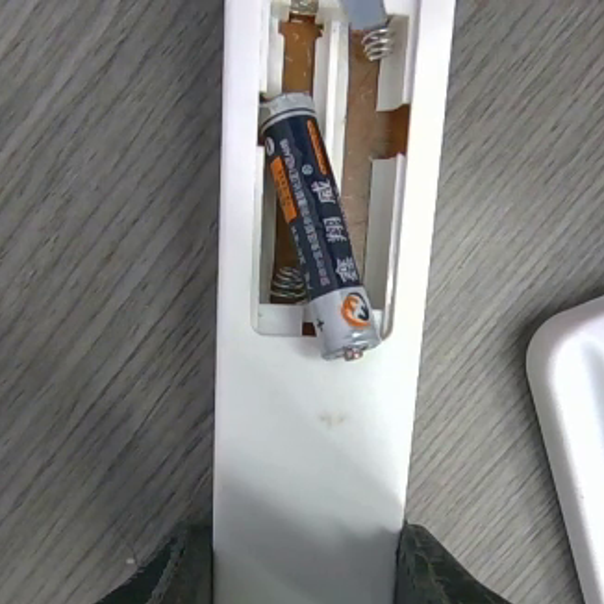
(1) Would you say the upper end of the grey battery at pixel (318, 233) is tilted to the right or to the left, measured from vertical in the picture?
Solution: left
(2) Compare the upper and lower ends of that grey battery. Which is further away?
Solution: upper
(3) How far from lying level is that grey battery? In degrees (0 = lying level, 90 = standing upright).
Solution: 14°
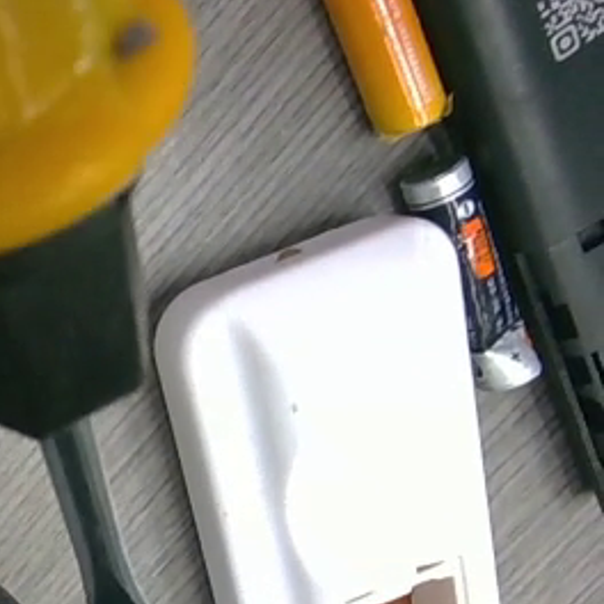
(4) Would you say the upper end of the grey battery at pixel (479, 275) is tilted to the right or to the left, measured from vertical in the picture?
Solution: left
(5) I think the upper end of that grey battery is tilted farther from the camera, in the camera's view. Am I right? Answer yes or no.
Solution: no
